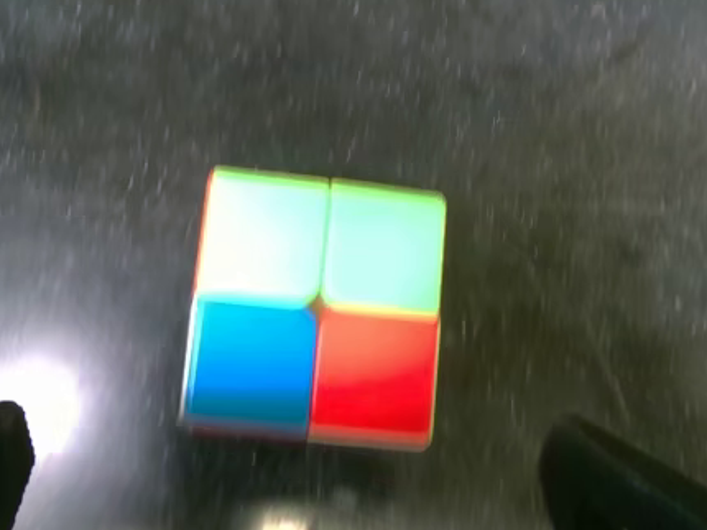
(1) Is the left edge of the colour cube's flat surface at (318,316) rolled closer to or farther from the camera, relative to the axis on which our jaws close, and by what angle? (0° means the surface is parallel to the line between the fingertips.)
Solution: 5 deg closer
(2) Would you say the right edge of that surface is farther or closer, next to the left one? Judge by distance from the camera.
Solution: Farther
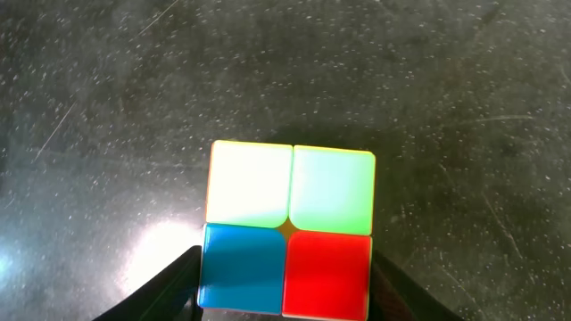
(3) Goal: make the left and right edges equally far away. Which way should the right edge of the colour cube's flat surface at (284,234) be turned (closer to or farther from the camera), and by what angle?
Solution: Turn it 1 deg farther from the camera
